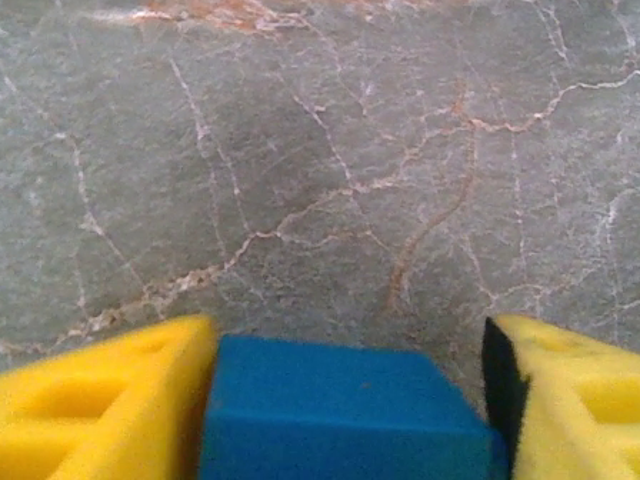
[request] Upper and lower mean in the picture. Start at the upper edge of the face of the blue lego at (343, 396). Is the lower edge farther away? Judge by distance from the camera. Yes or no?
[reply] no
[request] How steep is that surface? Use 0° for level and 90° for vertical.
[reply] 86 degrees
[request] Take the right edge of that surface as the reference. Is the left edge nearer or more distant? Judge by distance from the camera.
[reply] nearer
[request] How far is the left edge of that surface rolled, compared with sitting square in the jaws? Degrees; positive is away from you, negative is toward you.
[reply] -9
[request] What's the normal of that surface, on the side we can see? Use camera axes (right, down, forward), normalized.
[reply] (0.14, -0.97, -0.19)
